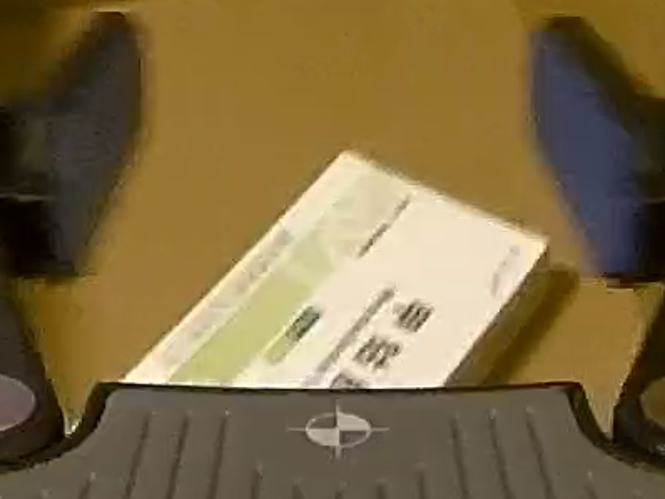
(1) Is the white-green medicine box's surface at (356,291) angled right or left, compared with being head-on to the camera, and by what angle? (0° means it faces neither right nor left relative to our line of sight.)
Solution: 8 deg left
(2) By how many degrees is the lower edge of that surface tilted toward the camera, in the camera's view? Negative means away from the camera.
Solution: 33
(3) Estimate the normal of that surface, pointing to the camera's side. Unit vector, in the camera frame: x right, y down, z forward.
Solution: [-0.12, -0.58, -0.81]
